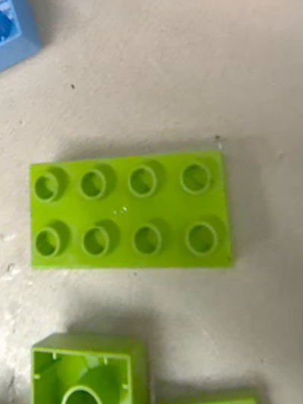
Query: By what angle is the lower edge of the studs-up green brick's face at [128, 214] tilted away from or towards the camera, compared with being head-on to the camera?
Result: 2° away
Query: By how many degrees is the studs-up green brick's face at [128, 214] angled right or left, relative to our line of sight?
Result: 14° left
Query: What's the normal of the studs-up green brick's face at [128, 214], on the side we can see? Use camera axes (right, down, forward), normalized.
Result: (-0.19, 0.01, -0.98)
